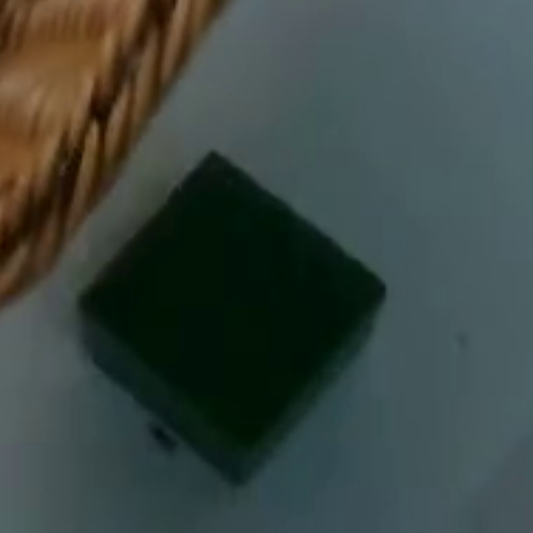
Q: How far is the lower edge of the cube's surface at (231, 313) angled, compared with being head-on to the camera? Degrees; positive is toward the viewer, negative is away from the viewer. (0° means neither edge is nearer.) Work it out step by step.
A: Normal (right, down, forward): x=0.08, y=-0.28, z=-0.96
Result: 15
